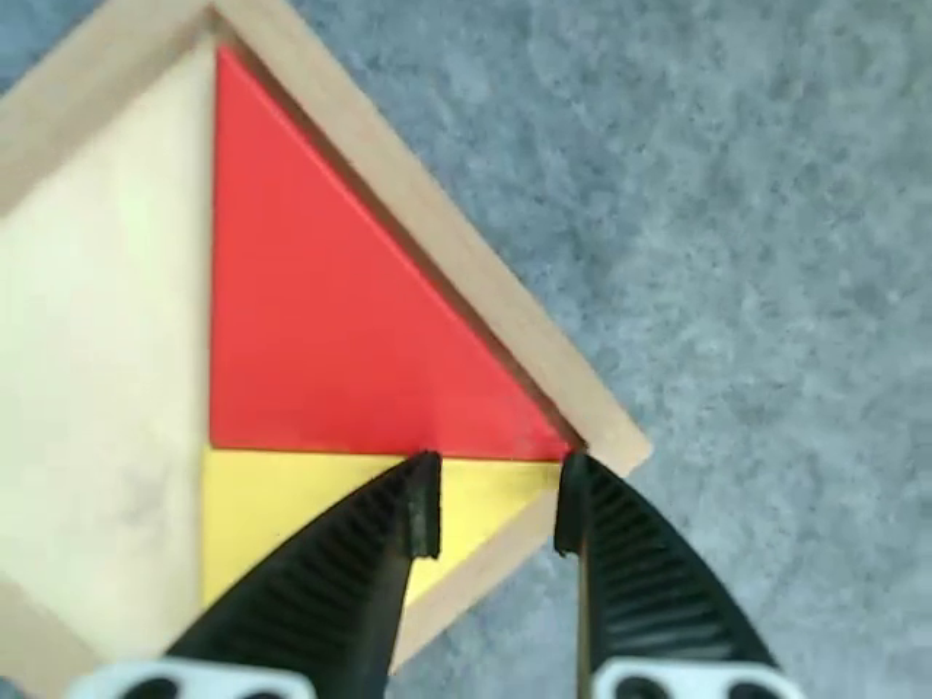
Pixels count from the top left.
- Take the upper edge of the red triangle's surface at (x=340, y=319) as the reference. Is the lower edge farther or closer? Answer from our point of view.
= Farther.
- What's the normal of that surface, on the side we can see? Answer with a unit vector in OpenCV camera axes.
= x=0.05, y=0.21, z=-0.98
